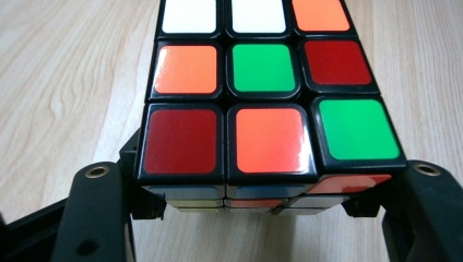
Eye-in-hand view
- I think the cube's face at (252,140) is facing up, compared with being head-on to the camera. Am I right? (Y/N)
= Y
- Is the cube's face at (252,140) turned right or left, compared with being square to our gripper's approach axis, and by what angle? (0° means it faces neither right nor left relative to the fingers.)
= 0°
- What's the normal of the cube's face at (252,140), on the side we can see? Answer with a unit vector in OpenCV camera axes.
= x=0.00, y=-0.40, z=-0.92
